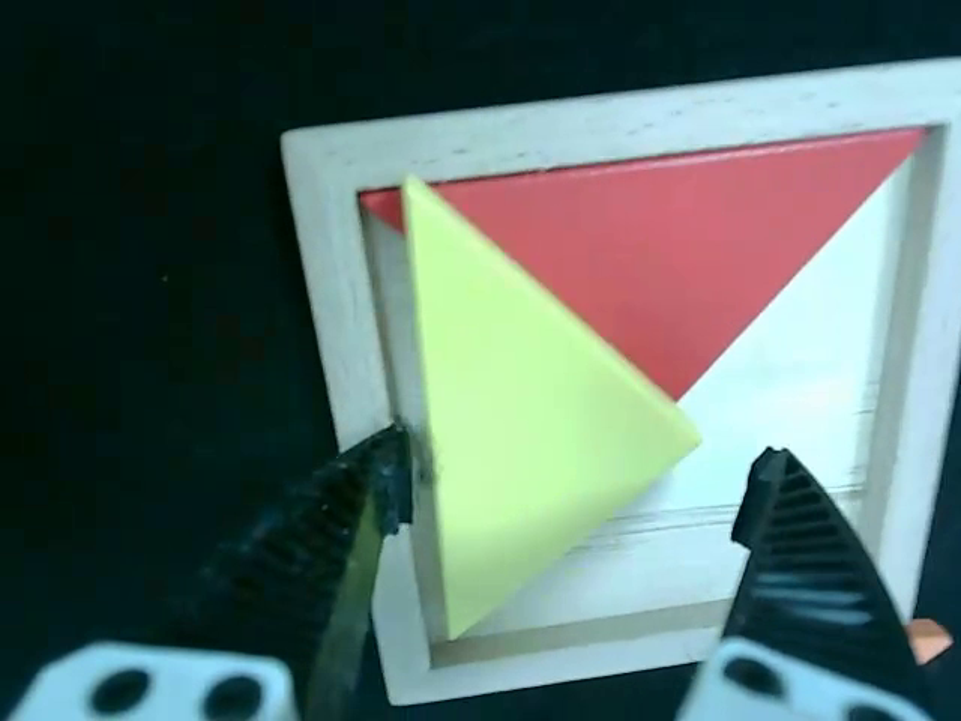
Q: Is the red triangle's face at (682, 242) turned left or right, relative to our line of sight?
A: right
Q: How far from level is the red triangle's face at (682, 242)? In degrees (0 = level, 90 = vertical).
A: 4°
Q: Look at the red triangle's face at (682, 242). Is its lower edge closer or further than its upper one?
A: further
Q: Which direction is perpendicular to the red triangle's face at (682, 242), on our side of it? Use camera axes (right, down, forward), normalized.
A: x=0.15, y=0.39, z=-0.91
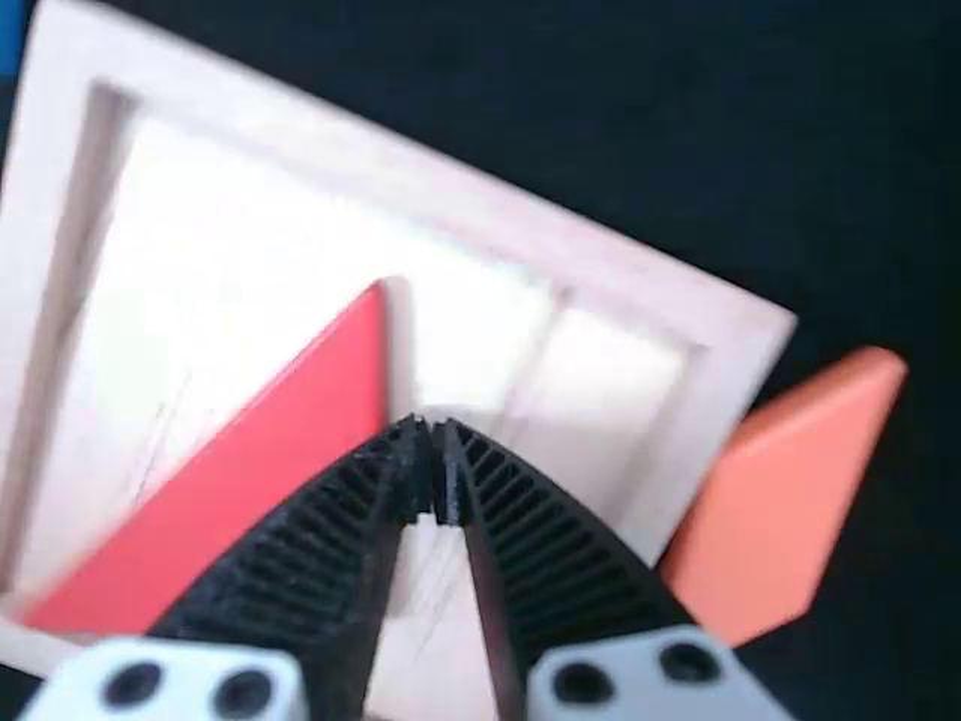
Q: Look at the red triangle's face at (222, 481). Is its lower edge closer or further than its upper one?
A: further
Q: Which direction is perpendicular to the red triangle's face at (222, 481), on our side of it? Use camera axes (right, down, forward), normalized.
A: x=0.01, y=0.29, z=-0.96
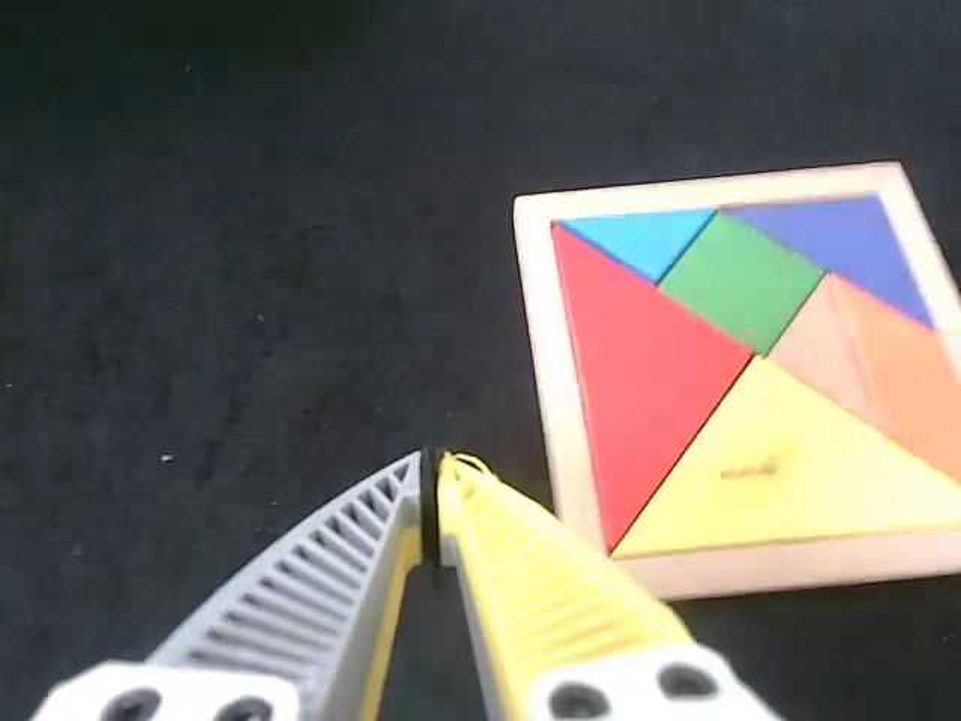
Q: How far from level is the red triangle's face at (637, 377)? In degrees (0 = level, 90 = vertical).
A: 3°
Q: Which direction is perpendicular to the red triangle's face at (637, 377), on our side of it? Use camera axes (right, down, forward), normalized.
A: x=0.02, y=-0.38, z=-0.92
